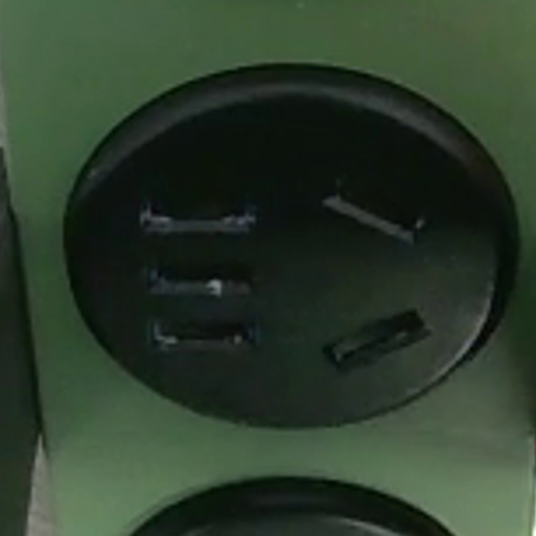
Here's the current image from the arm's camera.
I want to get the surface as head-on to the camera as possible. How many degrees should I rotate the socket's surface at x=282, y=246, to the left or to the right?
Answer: 0°
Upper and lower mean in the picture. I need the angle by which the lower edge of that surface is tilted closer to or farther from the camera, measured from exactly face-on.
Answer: Farther from the camera by 31°
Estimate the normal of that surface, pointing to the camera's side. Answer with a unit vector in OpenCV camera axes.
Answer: (-0.01, 0.53, -0.85)
